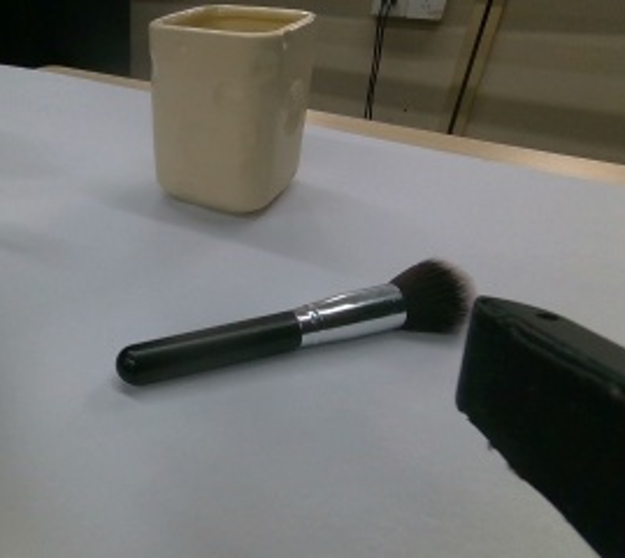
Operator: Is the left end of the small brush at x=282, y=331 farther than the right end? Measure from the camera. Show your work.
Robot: Ends: left x=117, y=370; right x=469, y=287
Axis, right to left (right, down, forward): (-0.89, 0.20, -0.42)
Result: no
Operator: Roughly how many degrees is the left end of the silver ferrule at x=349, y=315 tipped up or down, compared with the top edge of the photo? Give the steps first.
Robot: Ends: left x=298, y=329; right x=403, y=301
Result: 15° down
